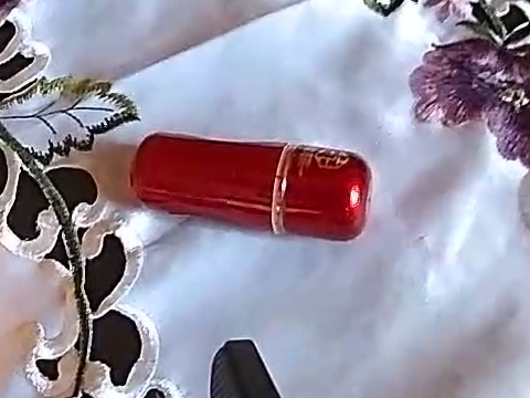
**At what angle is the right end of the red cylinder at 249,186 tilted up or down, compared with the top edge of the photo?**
down by 8 deg

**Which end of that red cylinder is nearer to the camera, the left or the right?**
the right end

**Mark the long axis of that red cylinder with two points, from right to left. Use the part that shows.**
369,202 and 129,170

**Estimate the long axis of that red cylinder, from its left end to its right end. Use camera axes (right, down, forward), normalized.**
(0.95, 0.13, -0.30)

